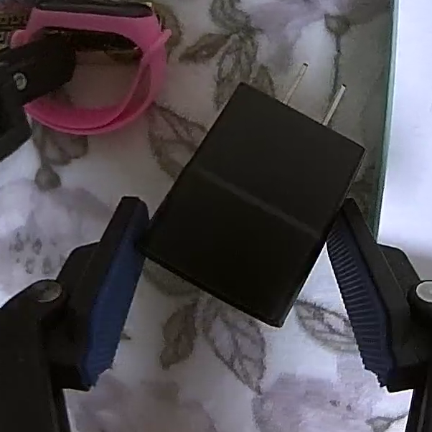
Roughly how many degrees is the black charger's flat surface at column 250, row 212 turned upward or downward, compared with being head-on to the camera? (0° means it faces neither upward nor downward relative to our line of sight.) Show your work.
Normal (right, down, forward): [-0.02, -0.06, -1.00]
Result: upward by 4°
